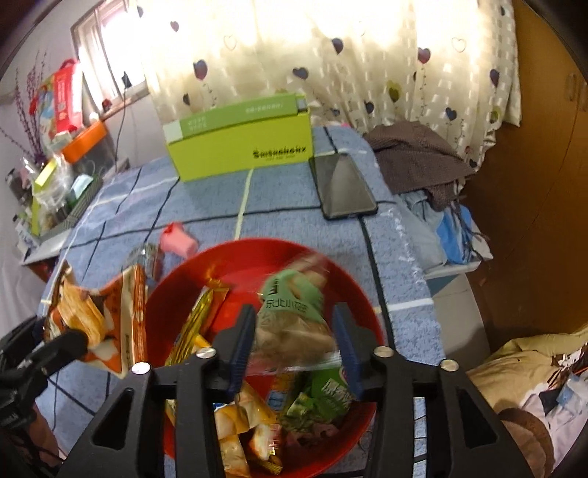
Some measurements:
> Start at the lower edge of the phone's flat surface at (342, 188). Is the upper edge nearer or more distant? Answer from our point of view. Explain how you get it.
Normal (right, down, forward): (-0.14, -0.65, -0.75)
Result: More distant
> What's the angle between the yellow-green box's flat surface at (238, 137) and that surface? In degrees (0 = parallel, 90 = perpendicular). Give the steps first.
Normal (right, down, forward): (0.01, 0.74, -0.67)
Other normal: (-0.14, -0.65, -0.75)
Result: 89°
